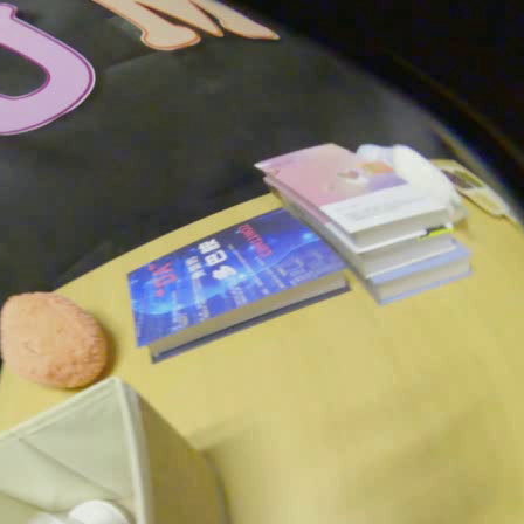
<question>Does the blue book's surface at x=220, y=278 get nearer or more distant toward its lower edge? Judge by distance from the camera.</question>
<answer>Nearer</answer>
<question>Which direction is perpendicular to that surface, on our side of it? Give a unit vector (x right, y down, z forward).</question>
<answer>[-0.31, -0.75, -0.59]</answer>
